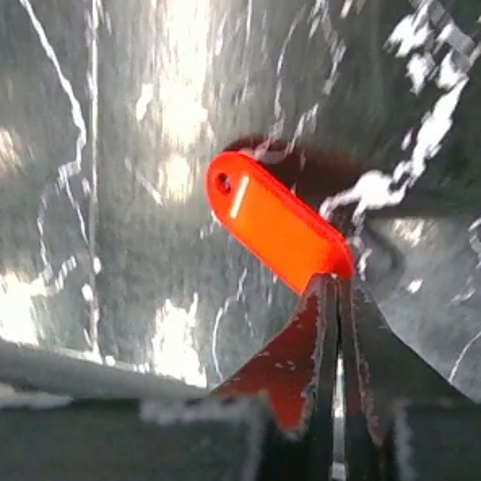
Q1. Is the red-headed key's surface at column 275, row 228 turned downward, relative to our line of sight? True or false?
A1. True.

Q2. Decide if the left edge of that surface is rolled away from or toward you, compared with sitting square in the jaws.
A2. Away.

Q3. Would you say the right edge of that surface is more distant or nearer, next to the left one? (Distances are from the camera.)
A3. Nearer.

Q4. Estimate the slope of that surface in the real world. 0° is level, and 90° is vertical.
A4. 29°.

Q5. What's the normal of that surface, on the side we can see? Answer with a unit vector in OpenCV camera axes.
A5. (-0.71, 0.26, -0.66)

